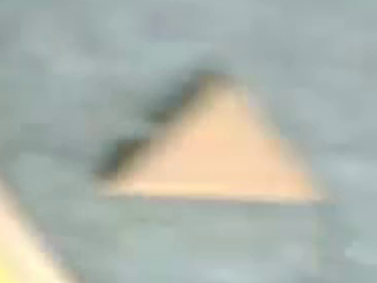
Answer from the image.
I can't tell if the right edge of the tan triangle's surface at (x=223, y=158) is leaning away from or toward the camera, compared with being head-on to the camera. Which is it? Away.
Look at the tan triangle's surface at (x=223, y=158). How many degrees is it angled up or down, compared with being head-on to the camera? 6 degrees up.
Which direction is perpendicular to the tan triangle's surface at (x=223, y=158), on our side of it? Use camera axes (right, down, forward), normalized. (0.57, -0.10, -0.82)
